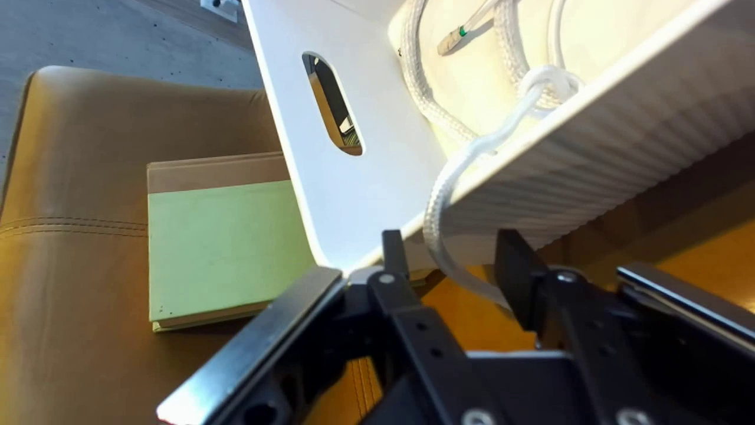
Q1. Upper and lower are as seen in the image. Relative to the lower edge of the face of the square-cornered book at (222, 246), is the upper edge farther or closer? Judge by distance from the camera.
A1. farther

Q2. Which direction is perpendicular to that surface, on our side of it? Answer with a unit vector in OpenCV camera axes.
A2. (0.20, -0.53, -0.82)

